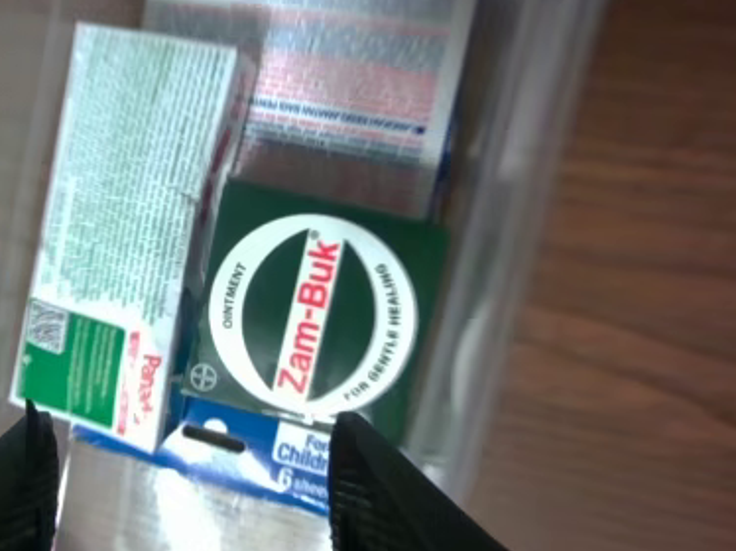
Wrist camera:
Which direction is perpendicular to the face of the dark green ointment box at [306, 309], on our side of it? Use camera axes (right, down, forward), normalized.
[0.03, 0.15, -0.99]
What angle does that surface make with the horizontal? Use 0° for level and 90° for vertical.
1 degree
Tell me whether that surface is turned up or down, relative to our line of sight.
down
